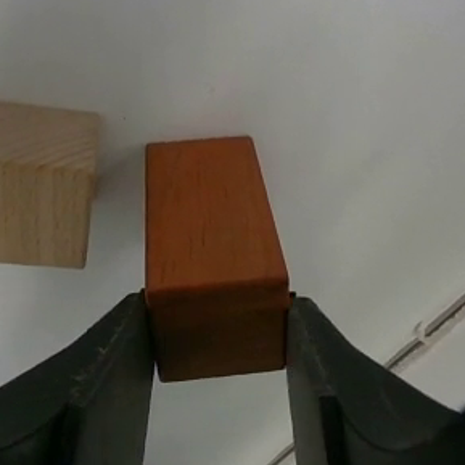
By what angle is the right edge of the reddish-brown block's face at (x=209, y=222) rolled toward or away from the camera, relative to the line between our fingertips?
1° toward

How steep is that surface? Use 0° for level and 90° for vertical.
87°

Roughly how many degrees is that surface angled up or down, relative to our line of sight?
51° up

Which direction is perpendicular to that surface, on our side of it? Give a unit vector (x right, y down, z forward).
x=-0.04, y=-0.77, z=-0.64

